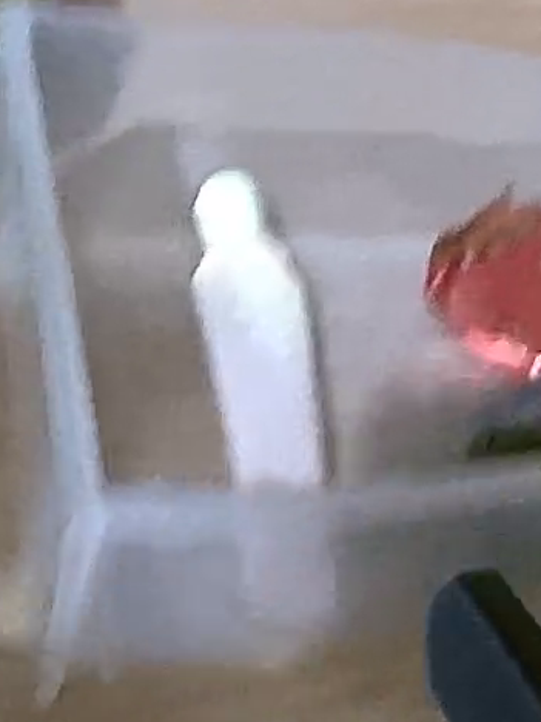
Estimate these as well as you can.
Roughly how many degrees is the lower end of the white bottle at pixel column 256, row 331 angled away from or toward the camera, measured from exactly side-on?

Toward by 38°.

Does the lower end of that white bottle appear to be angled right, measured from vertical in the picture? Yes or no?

Yes.

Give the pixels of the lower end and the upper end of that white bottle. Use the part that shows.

column 287, row 492 and column 221, row 171

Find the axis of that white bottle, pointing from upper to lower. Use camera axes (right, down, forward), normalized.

x=0.17, y=0.80, z=-0.57

